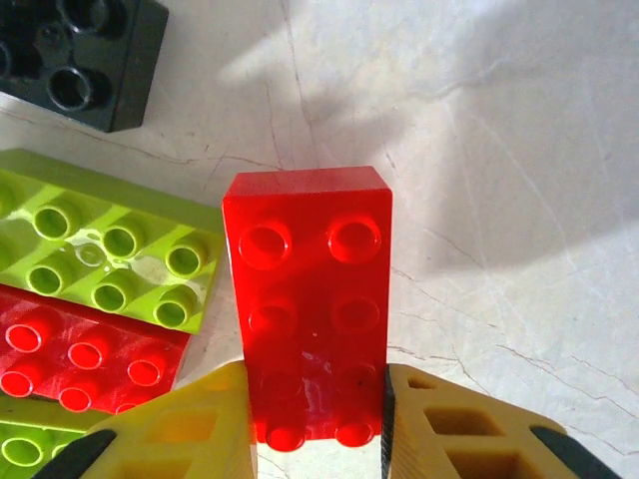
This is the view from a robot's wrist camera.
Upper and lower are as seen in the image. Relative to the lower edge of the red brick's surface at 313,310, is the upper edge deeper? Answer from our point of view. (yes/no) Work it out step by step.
Normal (right, down, forward): [0.04, 0.35, -0.93]
Result: No
